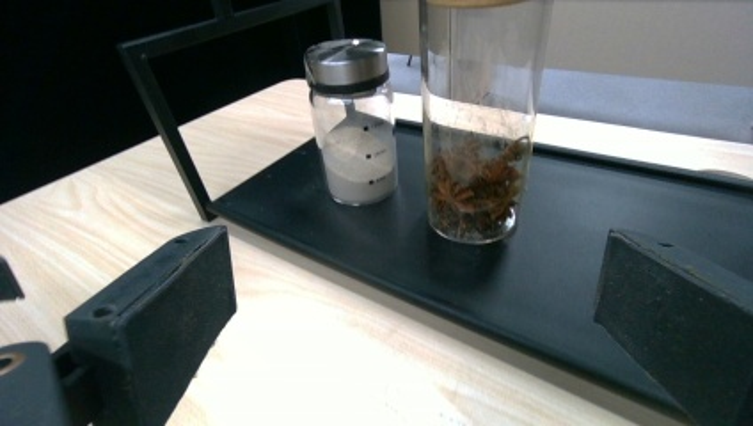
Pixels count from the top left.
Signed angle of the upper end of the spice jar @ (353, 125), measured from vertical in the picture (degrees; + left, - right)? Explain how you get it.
Ends: upper (342, 39); lower (364, 203)
Result: 8
